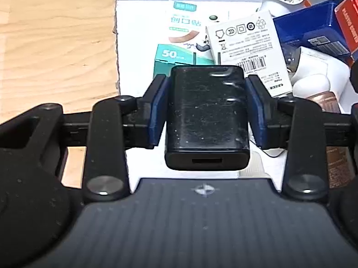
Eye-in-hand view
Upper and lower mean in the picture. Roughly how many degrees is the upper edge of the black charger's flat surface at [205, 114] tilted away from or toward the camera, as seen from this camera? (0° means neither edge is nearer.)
away by 32 degrees
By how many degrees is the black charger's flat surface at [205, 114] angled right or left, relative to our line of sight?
left by 1 degree
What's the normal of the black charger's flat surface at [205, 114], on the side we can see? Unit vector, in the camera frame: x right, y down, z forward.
[-0.08, -0.47, -0.88]
